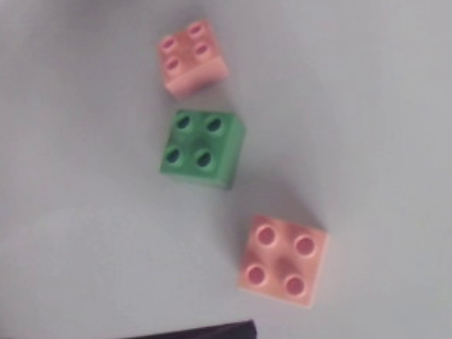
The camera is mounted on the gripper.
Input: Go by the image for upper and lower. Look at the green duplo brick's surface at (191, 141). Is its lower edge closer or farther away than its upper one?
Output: closer
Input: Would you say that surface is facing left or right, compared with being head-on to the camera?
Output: left
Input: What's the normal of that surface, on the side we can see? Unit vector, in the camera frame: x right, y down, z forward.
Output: (-0.29, -0.28, -0.92)
